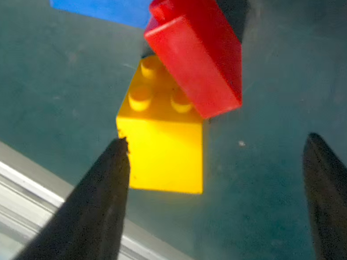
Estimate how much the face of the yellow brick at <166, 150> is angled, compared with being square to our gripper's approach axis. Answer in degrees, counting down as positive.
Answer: -2
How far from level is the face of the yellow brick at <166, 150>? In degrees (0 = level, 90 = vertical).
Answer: 1 degree
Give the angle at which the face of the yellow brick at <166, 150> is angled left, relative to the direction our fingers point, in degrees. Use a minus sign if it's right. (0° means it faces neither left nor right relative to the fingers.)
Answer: 4
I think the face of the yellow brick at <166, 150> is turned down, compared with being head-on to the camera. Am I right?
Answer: yep
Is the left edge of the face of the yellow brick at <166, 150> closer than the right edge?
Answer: nope
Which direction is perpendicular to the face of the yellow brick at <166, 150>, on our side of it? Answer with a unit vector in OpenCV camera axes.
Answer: x=-0.15, y=0.76, z=-0.64
